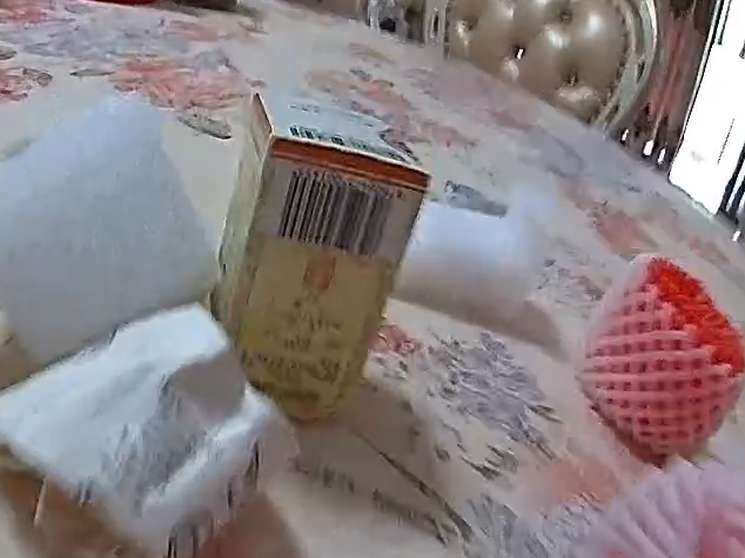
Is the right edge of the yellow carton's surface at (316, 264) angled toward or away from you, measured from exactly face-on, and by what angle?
12° away
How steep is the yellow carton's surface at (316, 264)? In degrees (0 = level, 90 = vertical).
87°
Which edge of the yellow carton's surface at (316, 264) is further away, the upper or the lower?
lower
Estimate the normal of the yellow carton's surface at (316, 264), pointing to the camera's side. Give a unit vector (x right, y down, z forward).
[0.25, 0.48, -0.84]
